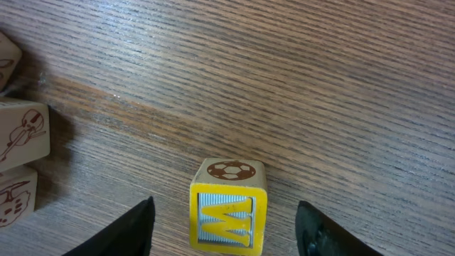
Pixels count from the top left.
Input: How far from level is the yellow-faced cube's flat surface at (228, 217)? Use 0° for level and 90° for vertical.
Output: 0 degrees.
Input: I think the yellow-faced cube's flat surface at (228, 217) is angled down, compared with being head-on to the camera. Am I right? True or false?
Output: True.
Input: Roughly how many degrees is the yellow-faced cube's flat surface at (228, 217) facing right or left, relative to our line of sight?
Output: 7 degrees left.
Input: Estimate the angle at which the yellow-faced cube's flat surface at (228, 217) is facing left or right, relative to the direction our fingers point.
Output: 7 degrees left.
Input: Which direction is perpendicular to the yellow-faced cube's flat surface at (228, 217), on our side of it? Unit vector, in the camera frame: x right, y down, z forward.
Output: [-0.11, 0.18, -0.98]
